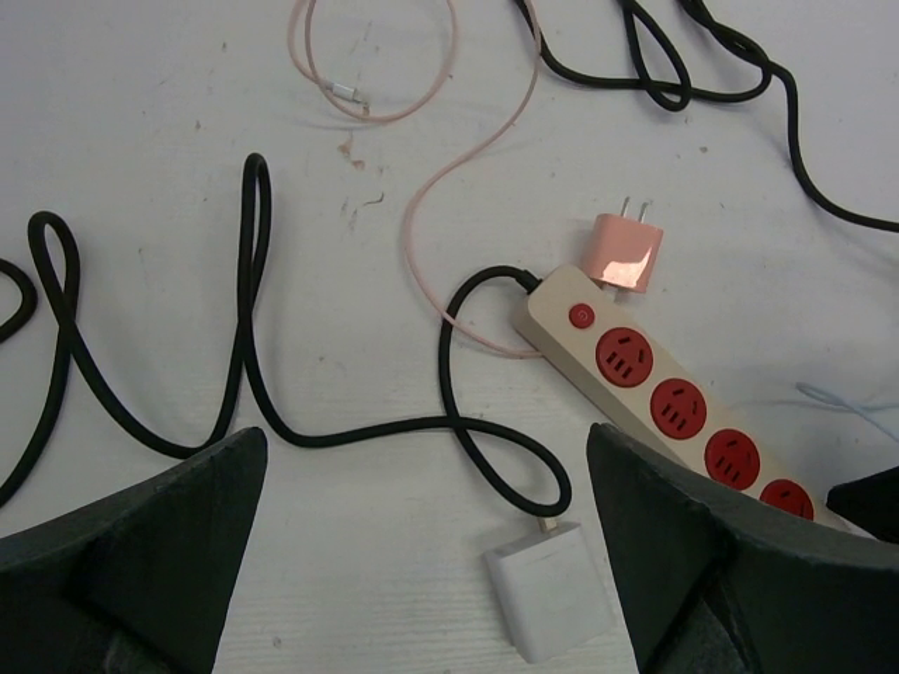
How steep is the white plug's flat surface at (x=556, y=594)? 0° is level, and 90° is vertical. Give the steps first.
Normal (right, down, forward): x=0.16, y=-0.26, z=-0.95
Up: x=0.17, y=-0.24, z=-0.96
Result: 1 degree

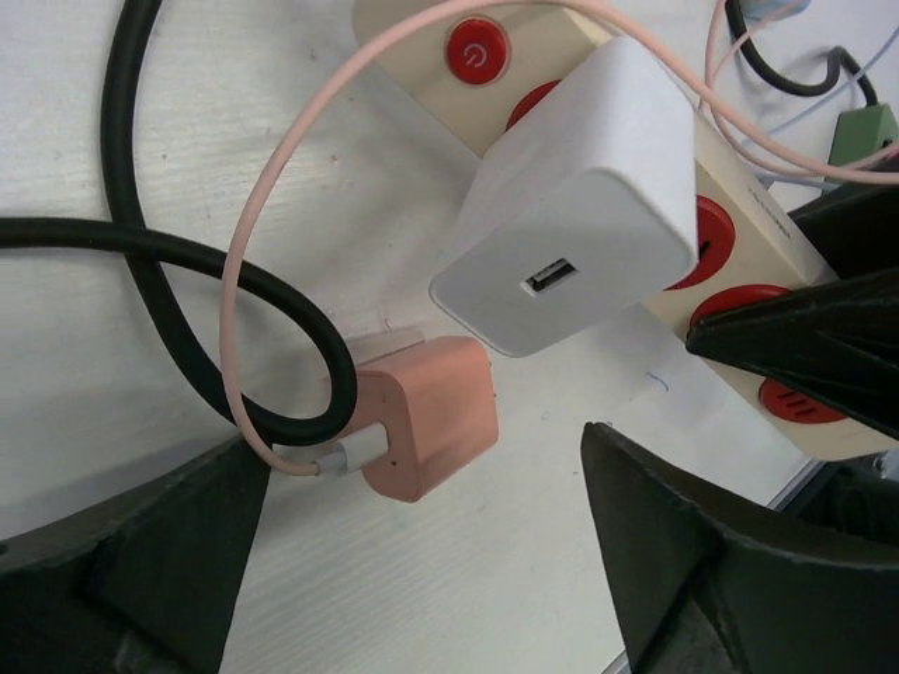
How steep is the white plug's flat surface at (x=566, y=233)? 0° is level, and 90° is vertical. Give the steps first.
Normal (right, down, forward): x=-0.26, y=0.72, z=-0.64
Up: x=0.59, y=0.06, z=-0.81
Result: 66 degrees

